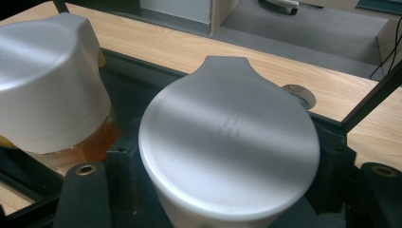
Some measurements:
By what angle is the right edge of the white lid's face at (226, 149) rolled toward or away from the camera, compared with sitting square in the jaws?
1 degree toward the camera
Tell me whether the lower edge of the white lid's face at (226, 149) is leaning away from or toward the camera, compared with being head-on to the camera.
toward the camera
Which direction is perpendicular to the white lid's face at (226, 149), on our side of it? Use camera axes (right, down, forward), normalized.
x=-0.01, y=-0.64, z=-0.77
